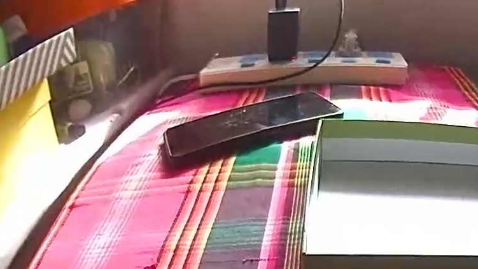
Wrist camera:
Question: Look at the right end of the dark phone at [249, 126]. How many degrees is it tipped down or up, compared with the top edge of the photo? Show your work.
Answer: Ends: right [339, 105]; left [161, 155]
Result: 16 degrees up

